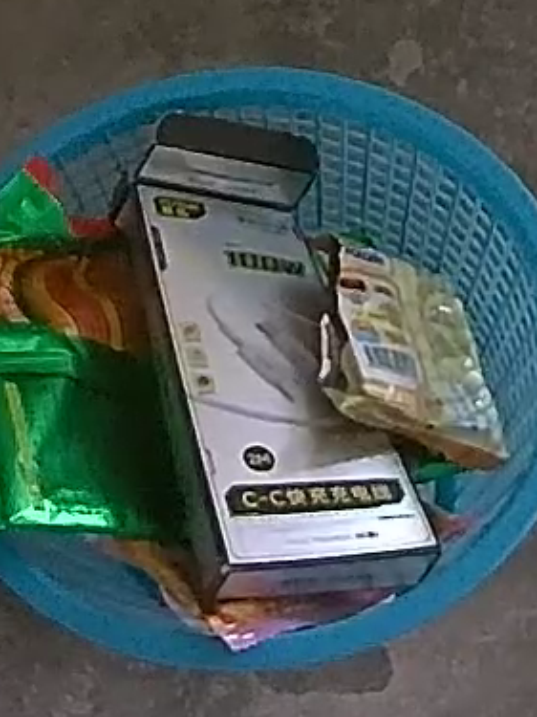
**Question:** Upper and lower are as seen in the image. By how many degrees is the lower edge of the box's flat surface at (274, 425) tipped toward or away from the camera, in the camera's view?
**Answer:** toward the camera by 39 degrees

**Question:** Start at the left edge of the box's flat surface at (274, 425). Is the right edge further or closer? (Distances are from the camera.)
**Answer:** further

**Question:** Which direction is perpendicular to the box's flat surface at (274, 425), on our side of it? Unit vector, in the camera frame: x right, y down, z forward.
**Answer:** [0.29, -0.64, -0.71]

